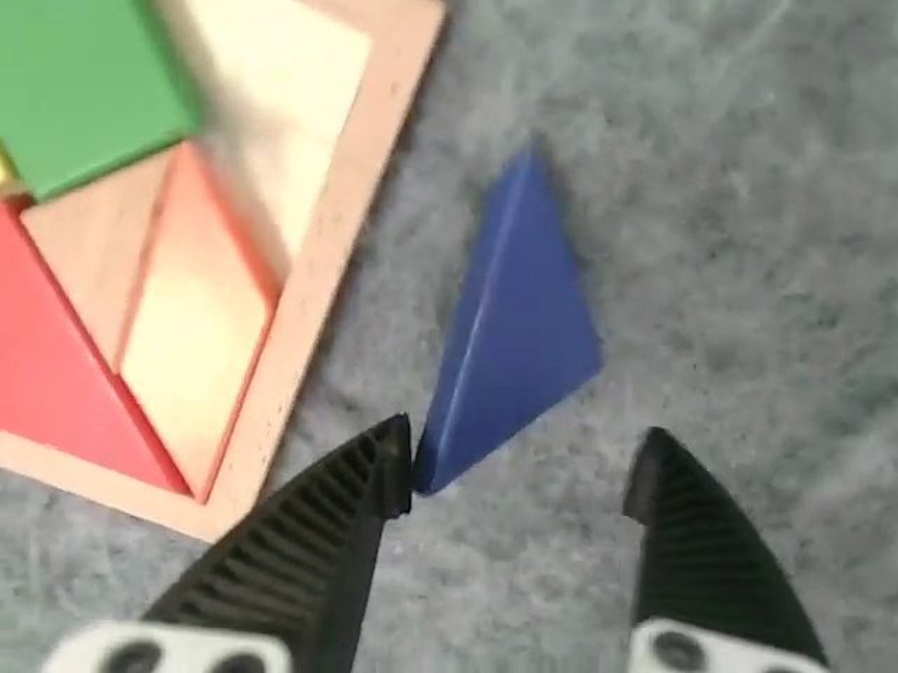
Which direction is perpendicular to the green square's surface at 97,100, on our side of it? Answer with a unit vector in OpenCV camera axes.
[-0.06, 0.26, -0.96]

